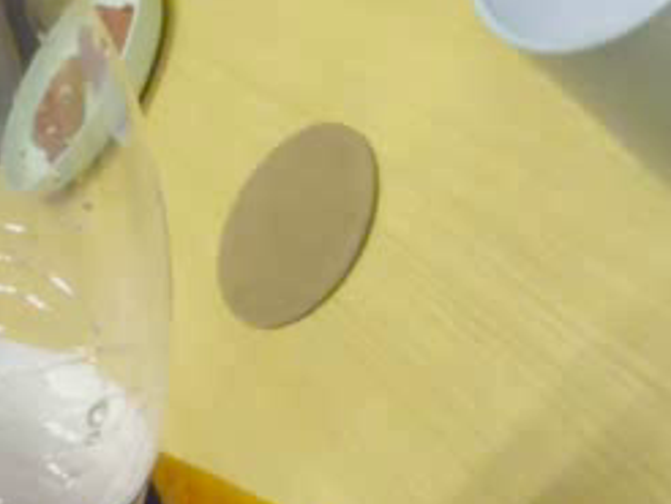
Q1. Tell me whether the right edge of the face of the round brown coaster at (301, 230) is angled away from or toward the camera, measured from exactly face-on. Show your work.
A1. Normal (right, down, forward): x=-0.71, y=-0.32, z=-0.63
Result: toward the camera

